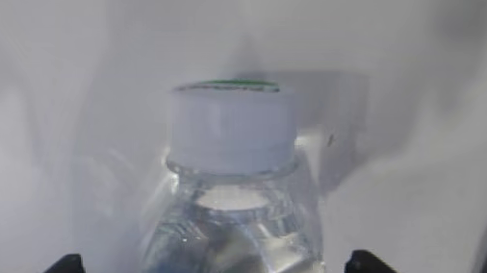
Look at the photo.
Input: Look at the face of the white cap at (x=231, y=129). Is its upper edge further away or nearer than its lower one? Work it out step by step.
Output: Normal (right, down, forward): (0.11, 0.24, -0.96)
Result: Nearer
